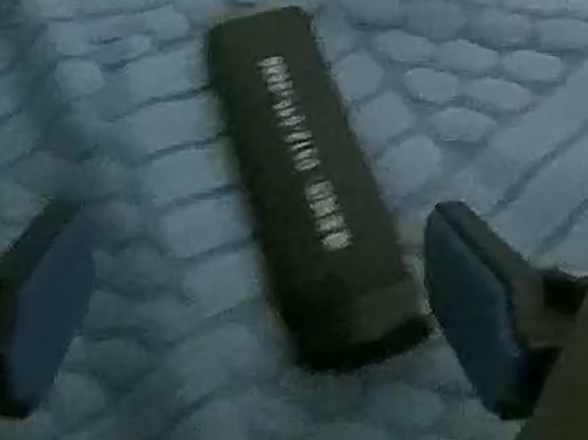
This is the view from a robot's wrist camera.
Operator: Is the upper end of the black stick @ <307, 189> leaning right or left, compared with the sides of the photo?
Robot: Left
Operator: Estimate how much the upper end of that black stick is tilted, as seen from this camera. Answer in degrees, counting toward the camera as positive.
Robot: -34
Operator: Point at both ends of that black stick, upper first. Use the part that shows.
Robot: <244, 12> and <371, 365>
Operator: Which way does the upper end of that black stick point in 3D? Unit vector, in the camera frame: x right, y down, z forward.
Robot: (-0.28, -0.81, 0.51)
